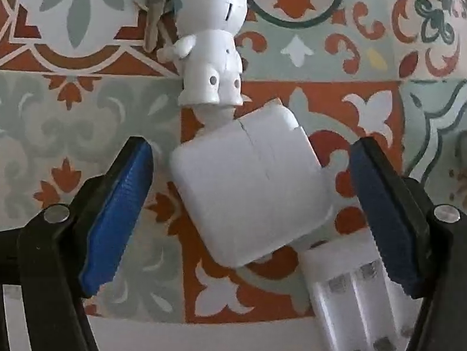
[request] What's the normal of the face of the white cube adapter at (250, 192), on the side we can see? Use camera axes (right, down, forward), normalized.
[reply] [0.09, 0.09, -0.99]
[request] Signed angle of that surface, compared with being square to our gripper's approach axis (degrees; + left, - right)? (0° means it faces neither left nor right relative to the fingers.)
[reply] -8
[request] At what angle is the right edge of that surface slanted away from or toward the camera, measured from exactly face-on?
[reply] 8 degrees away
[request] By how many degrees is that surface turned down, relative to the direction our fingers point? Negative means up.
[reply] -30
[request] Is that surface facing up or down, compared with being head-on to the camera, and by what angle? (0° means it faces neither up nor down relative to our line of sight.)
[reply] 8 degrees down
